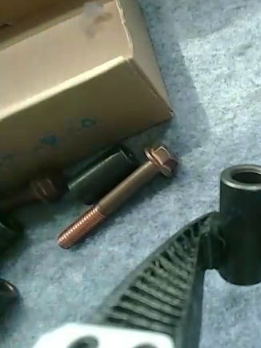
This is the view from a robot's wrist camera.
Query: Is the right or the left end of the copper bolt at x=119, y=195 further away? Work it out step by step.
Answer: Ends: right x=171, y=150; left x=60, y=246
Axis, left to right (right, down, forward): (0.70, -0.65, -0.29)
Result: left
